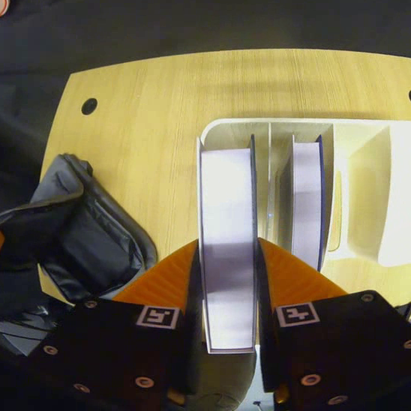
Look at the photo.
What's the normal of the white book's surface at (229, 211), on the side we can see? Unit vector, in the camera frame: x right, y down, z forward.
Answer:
x=-0.12, y=-0.06, z=-0.99
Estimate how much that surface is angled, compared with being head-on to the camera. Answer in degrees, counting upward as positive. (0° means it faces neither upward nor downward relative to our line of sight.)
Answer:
2
